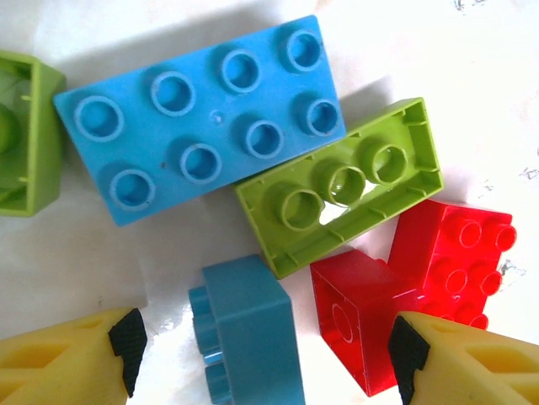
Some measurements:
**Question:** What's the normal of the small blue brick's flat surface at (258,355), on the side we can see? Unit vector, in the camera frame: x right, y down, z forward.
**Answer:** x=0.30, y=0.19, z=-0.94

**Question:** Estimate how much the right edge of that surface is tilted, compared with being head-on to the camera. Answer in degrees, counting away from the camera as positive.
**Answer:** 19

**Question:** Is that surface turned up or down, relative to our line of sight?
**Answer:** down

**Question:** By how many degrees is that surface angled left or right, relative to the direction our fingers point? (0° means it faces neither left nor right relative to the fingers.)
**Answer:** right by 17°

